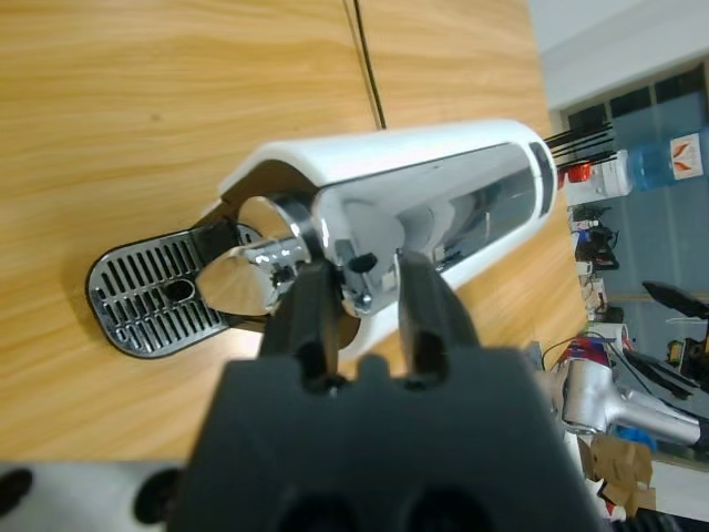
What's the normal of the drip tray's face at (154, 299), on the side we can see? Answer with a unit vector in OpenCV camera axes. x=0.63, y=-0.07, z=-0.78
